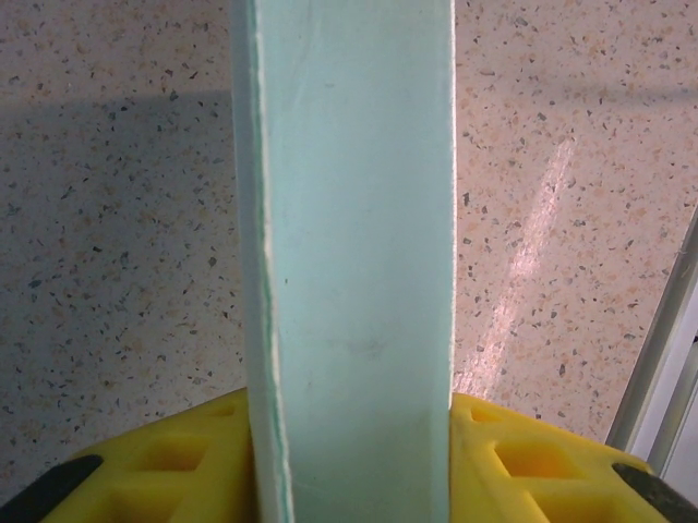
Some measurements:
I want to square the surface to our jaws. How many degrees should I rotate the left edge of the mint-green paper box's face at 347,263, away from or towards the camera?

turn it 12 degrees away from the camera

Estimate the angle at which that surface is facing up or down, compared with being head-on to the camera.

3 degrees down

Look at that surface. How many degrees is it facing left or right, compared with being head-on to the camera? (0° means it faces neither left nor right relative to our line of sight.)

11 degrees right

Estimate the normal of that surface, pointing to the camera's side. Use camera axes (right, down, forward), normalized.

(0.19, 0.04, -0.98)

